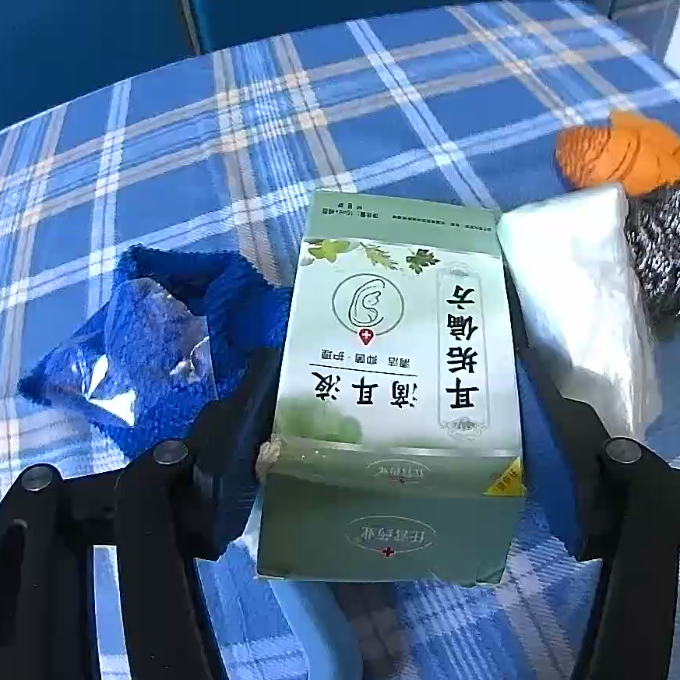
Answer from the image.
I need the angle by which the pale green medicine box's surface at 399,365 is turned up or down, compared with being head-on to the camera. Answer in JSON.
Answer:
{"direction": "up", "degrees": 26}
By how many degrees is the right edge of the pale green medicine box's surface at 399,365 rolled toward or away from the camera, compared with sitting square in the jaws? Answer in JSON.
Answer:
{"direction": "away", "degrees": 6}
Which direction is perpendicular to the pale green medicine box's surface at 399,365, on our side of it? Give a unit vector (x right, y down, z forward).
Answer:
[0.02, -0.48, -0.88]
